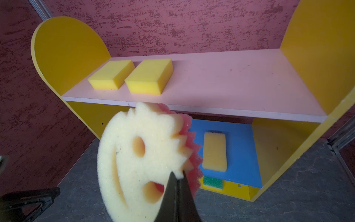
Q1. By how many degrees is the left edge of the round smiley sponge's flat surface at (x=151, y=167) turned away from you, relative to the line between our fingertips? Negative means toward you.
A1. 34

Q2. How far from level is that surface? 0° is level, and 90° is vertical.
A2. 48°

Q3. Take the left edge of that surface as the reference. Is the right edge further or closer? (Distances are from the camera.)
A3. closer

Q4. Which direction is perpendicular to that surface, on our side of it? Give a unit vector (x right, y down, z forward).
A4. [-0.54, 0.00, -0.84]

